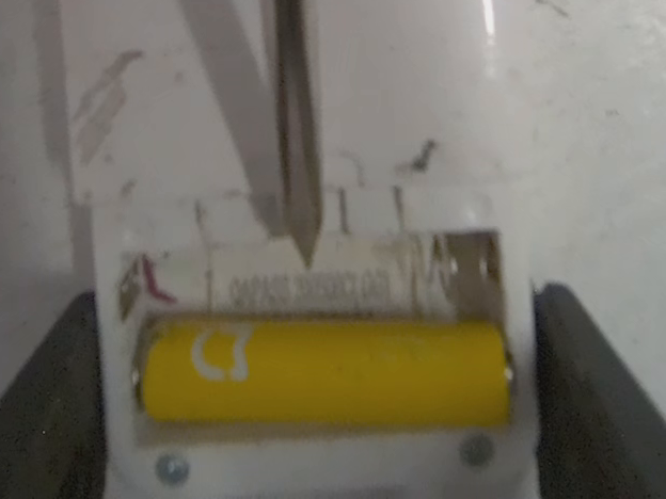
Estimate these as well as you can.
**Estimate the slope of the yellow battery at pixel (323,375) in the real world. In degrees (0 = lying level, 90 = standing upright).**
1°.

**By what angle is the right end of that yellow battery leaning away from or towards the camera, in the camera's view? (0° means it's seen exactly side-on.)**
0°.

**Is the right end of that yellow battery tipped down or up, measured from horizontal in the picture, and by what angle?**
Down by 1°.

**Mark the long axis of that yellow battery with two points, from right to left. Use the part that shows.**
(511,378) and (139,371)

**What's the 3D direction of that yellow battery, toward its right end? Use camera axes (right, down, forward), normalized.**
[1.00, 0.00, 0.02]

